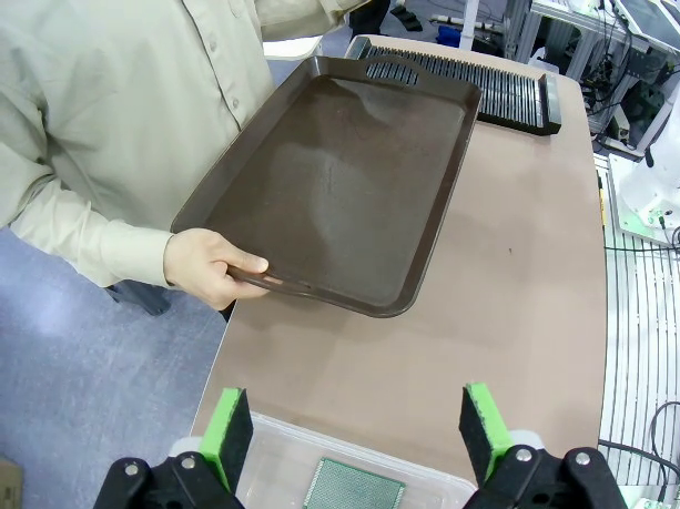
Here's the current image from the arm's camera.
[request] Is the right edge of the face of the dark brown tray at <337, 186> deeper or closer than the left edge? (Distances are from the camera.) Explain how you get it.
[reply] Normal (right, down, forward): (-0.13, -0.49, -0.86)
Result: closer
